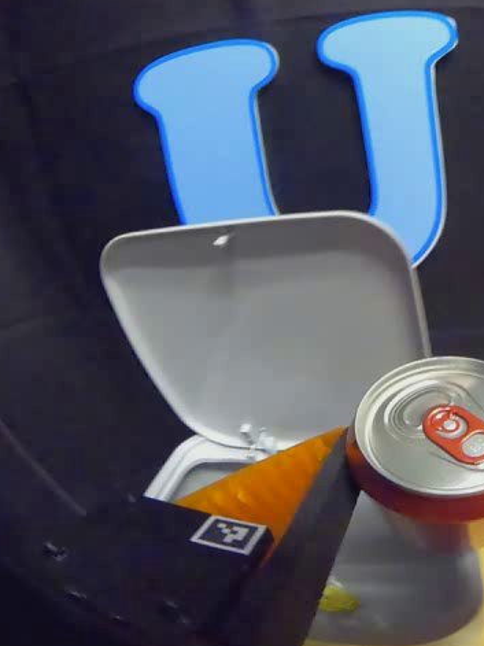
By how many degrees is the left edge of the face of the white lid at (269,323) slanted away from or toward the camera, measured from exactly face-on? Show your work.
Normal (right, down, forward): x=-0.29, y=0.55, z=-0.79
Result: Away by 16 deg.

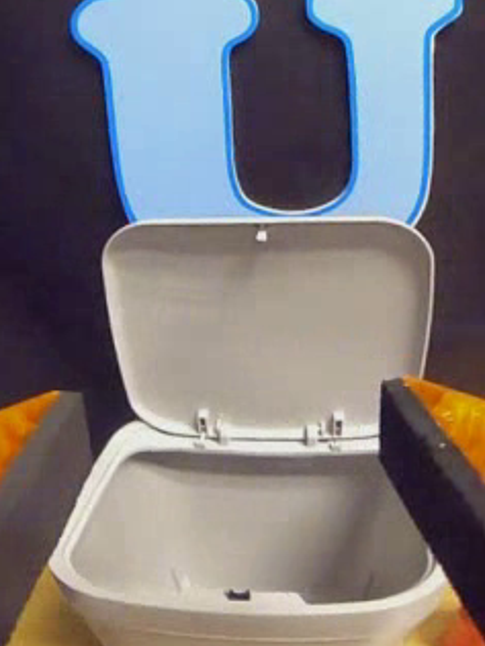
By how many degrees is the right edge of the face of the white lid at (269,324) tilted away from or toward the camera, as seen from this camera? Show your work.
Normal (right, down, forward): x=-0.07, y=0.57, z=-0.82
Result: Toward by 2 deg.

